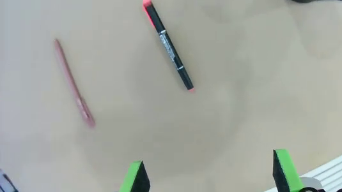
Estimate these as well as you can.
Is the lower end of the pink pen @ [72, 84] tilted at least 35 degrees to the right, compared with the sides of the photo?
no
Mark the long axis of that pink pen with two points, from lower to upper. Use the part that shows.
[92, 127] and [55, 39]
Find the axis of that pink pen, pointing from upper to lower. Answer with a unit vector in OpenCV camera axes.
x=0.35, y=0.90, z=0.26
